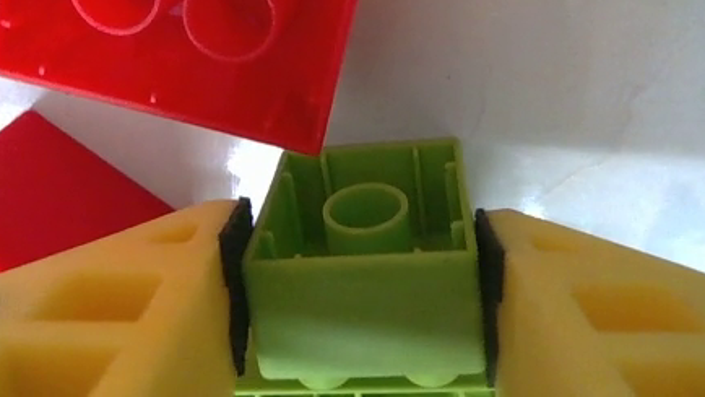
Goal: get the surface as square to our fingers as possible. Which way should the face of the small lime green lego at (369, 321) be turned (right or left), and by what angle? turn it 6° right
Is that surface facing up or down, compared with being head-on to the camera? down
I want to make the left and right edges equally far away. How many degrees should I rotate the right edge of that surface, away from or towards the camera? turn it 7° away from the camera
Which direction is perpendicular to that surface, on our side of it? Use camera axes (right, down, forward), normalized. (-0.12, 0.46, -0.88)
